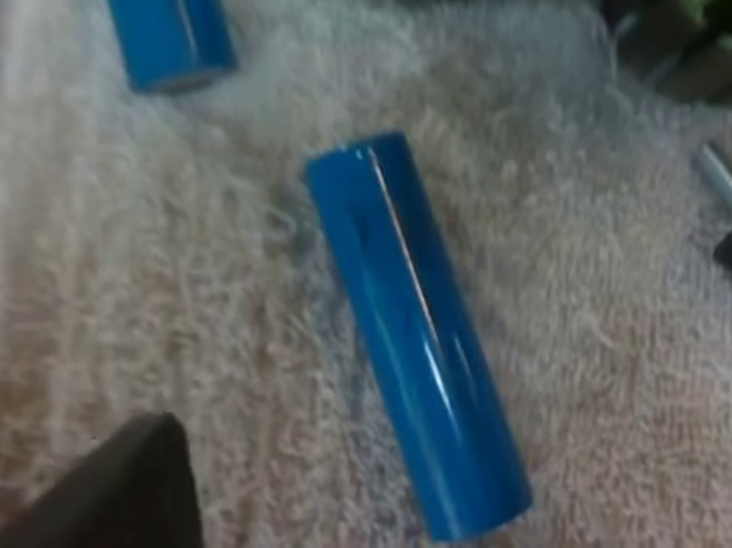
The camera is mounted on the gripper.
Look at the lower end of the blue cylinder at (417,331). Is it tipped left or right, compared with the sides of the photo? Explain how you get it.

Ends: lower (486,531); upper (352,143)
Result: Right

